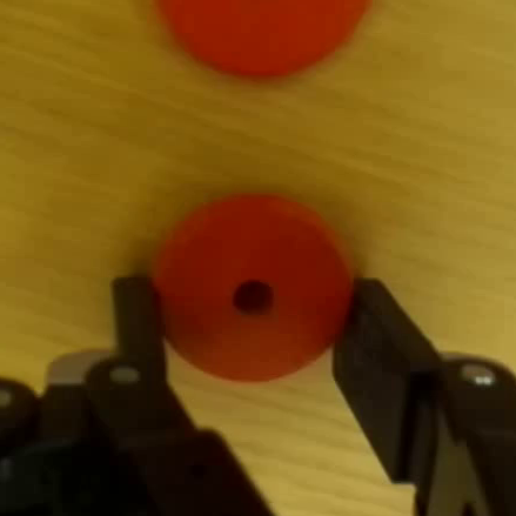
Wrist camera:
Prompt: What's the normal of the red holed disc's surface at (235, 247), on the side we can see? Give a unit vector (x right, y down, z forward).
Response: (0.13, 0.32, -0.94)

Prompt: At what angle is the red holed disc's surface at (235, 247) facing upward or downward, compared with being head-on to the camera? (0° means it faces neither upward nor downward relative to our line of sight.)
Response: Downward by 18°.

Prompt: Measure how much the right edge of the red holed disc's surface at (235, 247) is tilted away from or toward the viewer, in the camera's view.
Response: Away from the viewer by 6°.

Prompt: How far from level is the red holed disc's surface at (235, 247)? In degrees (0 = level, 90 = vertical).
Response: 5°.

